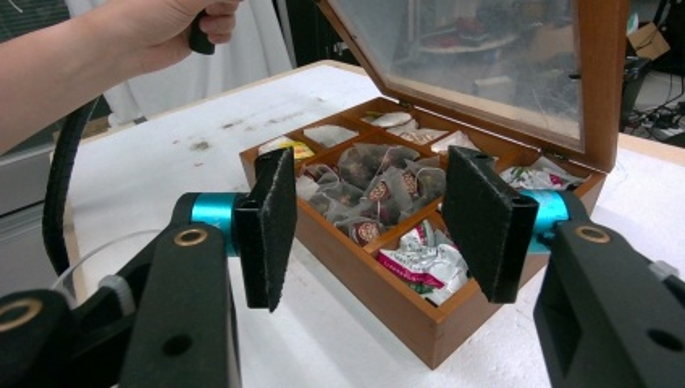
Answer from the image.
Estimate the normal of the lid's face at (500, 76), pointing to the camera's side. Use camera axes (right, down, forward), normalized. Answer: (-0.65, 0.75, -0.10)
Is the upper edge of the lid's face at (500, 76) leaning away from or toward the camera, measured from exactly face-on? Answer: Toward
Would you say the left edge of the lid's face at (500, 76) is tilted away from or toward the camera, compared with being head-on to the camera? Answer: Away
